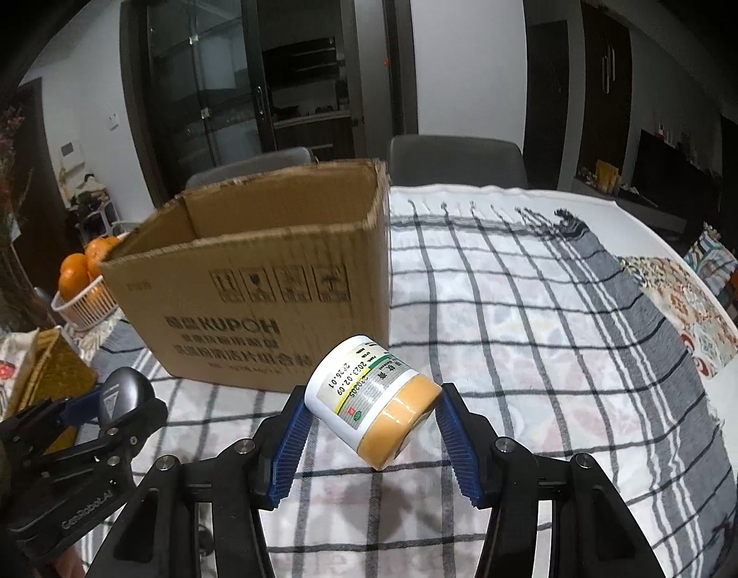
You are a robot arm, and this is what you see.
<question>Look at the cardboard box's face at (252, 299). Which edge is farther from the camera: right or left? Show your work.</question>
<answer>Normal (right, down, forward): (-0.09, 0.63, -0.78)
Result: Left.</answer>
